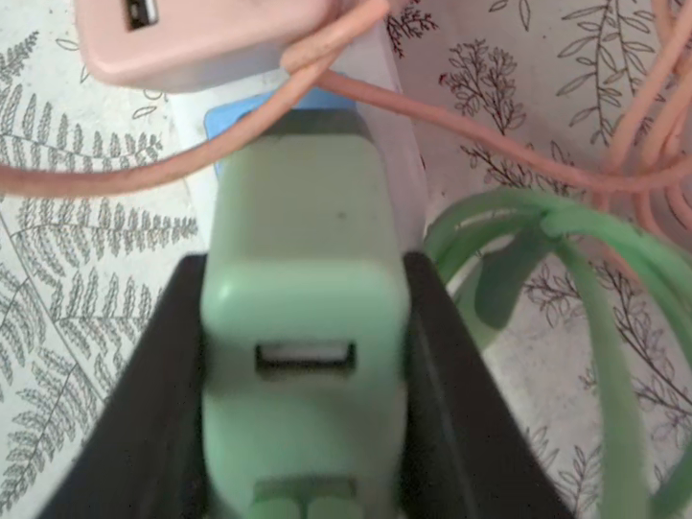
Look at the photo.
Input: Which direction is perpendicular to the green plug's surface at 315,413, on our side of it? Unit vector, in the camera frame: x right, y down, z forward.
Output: x=0.08, y=0.54, z=-0.84
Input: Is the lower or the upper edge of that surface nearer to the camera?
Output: Upper.
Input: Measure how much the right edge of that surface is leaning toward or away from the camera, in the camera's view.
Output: 3° away.
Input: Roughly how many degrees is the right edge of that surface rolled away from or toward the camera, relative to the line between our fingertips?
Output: 1° away.
